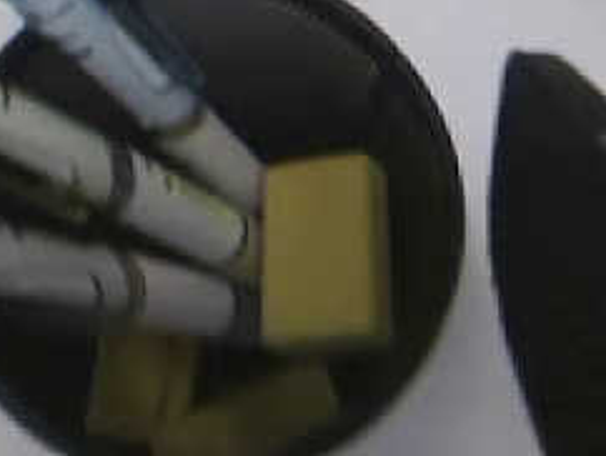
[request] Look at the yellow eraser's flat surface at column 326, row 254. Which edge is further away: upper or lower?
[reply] Upper.
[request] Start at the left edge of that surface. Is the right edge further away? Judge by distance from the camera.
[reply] No.
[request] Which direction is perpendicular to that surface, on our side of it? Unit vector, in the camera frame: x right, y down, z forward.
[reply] [-0.54, -0.27, -0.80]
